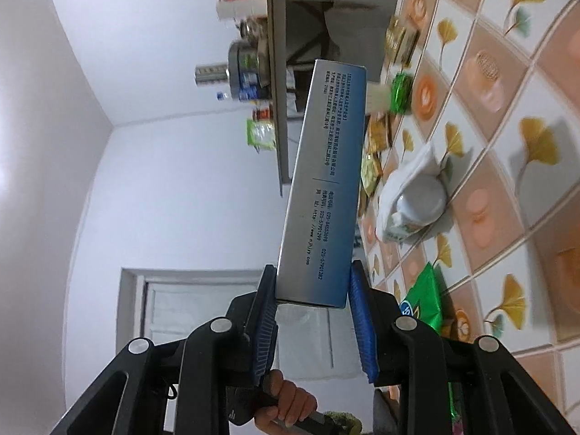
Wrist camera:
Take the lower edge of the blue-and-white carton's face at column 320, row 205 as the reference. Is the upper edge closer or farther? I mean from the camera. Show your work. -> Normal (right, down, forward): (-0.03, -0.27, -0.96)
Result: Farther.
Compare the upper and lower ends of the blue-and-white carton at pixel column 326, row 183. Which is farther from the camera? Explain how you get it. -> Ends: upper column 341, row 62; lower column 308, row 305
Axis, lower to upper (right, down, forward): (0.17, -0.95, 0.26)
Result: The upper end.
